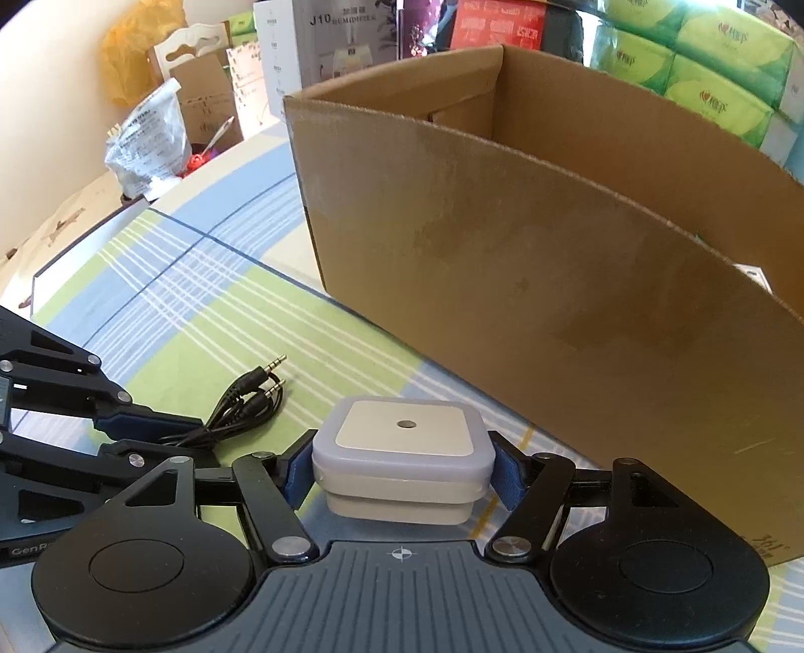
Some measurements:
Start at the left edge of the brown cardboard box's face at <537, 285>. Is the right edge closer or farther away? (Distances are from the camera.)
closer

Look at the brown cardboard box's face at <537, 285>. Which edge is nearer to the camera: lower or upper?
upper

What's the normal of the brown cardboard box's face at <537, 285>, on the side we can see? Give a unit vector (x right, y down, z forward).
x=-0.63, y=0.63, z=-0.45

